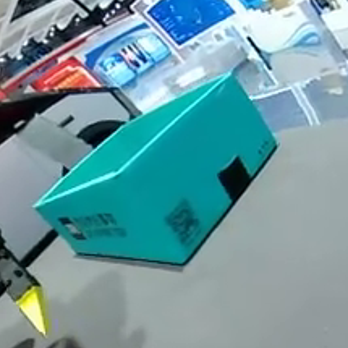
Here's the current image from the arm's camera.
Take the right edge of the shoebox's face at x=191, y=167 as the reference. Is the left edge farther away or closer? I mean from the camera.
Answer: closer
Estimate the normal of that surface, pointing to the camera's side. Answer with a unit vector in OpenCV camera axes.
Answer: x=0.62, y=-0.15, z=-0.77
